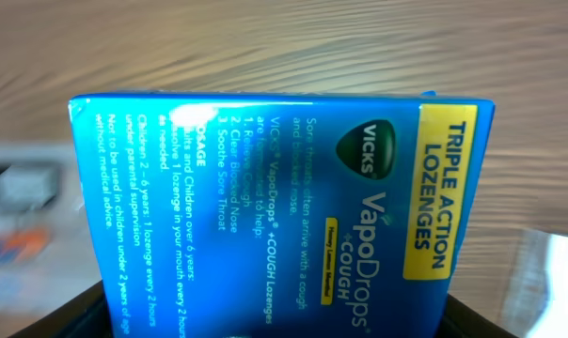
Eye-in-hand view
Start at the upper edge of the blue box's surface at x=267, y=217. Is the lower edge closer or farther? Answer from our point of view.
Farther.
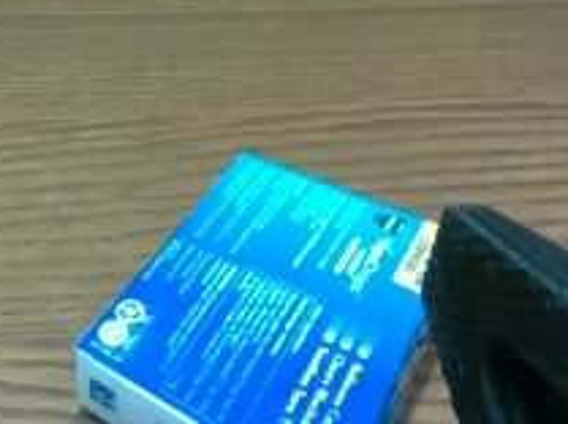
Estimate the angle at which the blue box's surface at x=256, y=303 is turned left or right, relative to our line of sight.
5° right.
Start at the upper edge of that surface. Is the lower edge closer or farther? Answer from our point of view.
Closer.
